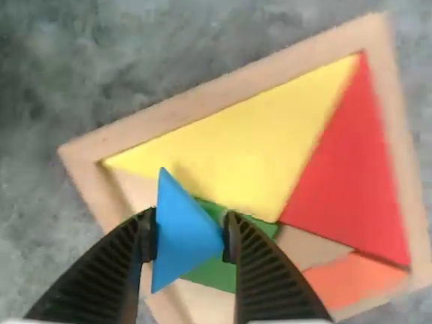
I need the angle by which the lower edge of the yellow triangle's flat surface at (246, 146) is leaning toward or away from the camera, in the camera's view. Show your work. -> Normal (right, down, forward): x=0.17, y=0.31, z=-0.94
Result: away by 16°
